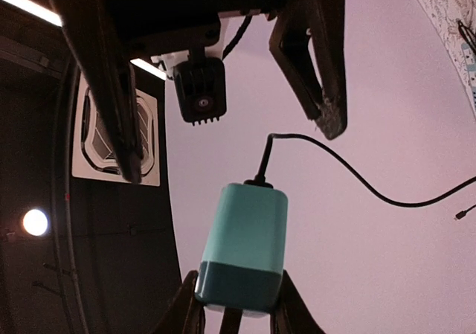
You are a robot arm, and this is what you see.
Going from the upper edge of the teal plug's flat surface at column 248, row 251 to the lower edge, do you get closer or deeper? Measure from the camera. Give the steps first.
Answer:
Normal (right, down, forward): x=0.04, y=-0.51, z=-0.86
Result: Closer
